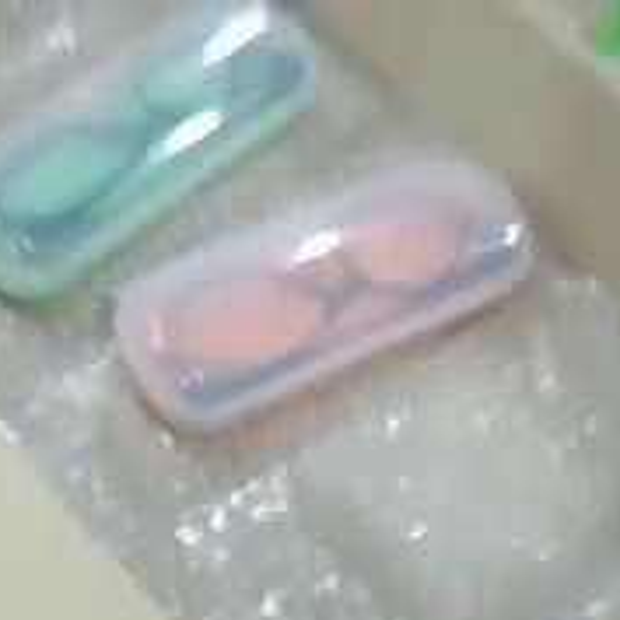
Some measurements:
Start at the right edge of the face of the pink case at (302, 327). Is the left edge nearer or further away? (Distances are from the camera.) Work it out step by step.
Normal (right, down, forward): x=0.21, y=-0.50, z=-0.84
Result: nearer
